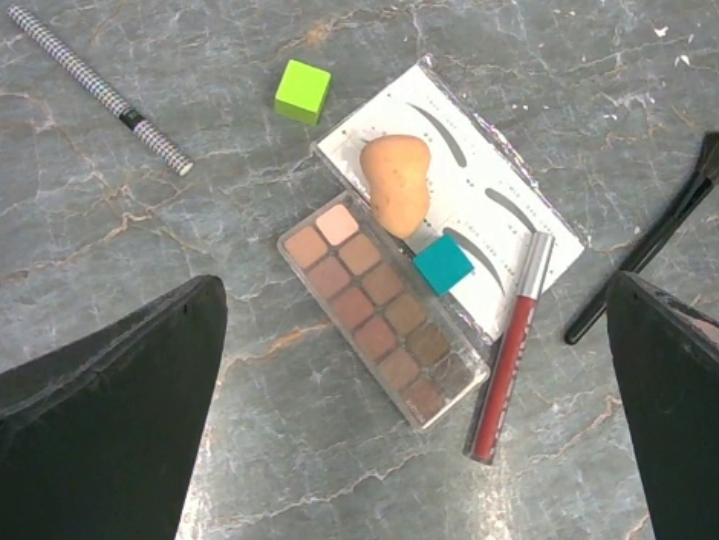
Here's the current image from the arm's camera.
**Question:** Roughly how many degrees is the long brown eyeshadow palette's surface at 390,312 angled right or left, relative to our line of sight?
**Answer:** right by 8°

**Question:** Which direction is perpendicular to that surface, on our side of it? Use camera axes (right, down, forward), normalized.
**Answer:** x=0.09, y=-0.12, z=-0.99

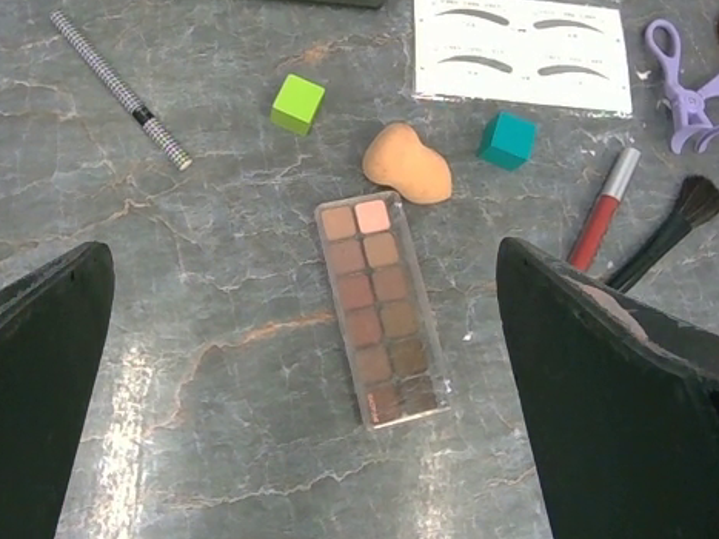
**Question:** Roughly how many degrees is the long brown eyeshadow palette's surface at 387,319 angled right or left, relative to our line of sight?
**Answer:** right by 9°

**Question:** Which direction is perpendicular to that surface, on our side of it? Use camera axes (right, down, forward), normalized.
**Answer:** x=0.12, y=-0.22, z=-0.97

